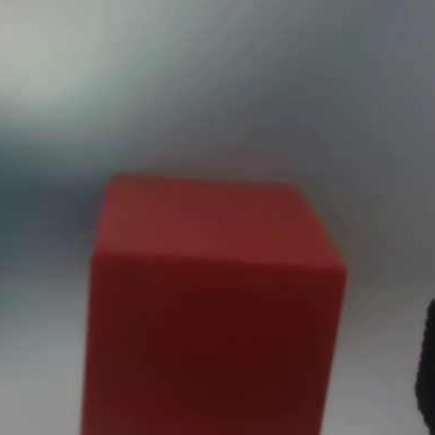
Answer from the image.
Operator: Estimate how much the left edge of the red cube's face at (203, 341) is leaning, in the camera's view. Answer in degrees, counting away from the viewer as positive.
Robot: -5
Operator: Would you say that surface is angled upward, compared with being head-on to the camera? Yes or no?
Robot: No
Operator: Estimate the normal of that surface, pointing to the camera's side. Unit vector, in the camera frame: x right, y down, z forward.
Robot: x=0.11, y=0.30, z=-0.95
